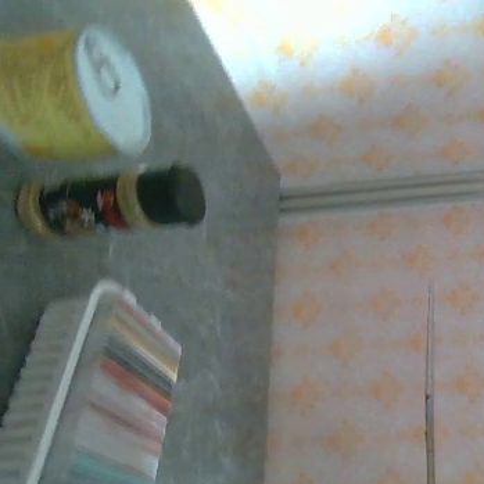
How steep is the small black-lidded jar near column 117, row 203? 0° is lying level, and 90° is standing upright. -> 89 deg
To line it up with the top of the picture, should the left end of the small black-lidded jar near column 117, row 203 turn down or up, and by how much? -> Turn it 6 deg up
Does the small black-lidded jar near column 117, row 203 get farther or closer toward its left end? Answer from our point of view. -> Farther
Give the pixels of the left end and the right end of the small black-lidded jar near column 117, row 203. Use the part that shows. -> column 18, row 214 and column 203, row 194
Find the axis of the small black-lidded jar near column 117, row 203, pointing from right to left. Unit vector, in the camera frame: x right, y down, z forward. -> (-0.93, 0.12, 0.34)
